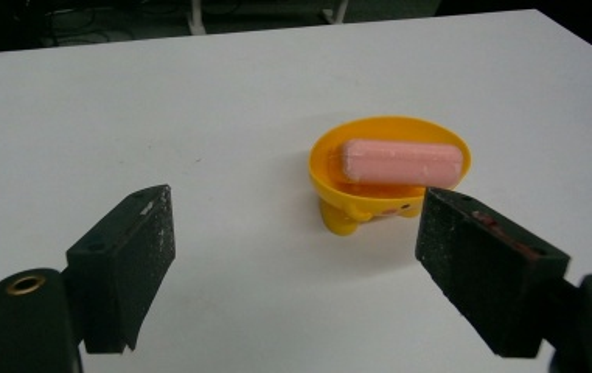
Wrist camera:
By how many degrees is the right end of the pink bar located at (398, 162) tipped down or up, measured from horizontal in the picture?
5 degrees down

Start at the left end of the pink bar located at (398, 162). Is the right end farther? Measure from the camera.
yes

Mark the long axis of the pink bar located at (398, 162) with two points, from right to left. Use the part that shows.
(462, 168) and (341, 157)

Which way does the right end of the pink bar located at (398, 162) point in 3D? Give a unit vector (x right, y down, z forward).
[0.99, 0.09, 0.13]

